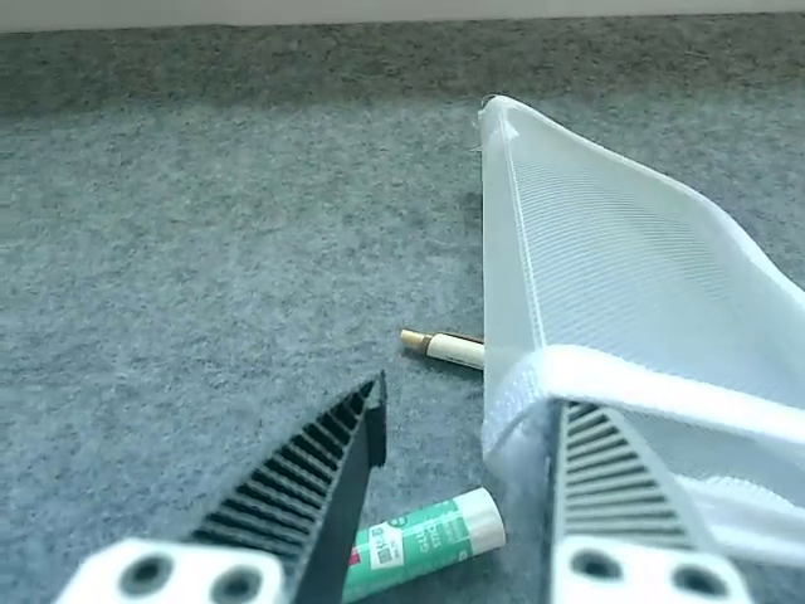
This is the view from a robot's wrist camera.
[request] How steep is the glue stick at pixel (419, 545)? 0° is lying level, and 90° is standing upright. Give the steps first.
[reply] Ends: right (500, 516); left (336, 575)
Axis, left to right (right, down, forward): [0.95, -0.26, 0.19]
Up: [-0.01, -0.60, -0.80]
Result: 1 degree
